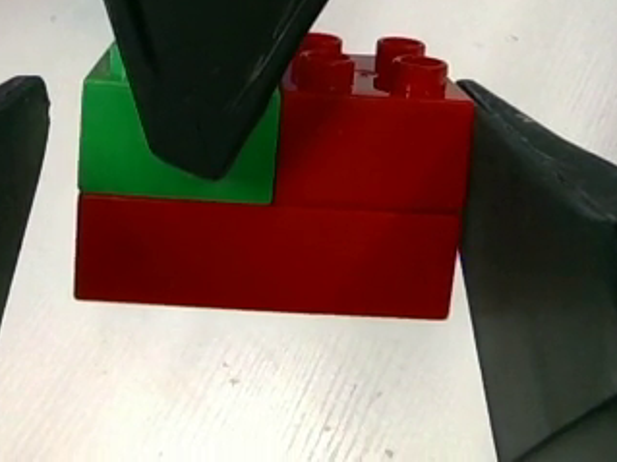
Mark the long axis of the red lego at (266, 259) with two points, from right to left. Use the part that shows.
(460, 270) and (74, 246)
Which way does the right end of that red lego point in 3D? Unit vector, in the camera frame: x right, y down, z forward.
[0.99, 0.05, 0.10]
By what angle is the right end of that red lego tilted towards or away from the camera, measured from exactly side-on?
away from the camera by 3 deg
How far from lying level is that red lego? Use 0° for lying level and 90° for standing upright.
23 deg
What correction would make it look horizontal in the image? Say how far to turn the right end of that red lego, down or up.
turn it up by 4 deg
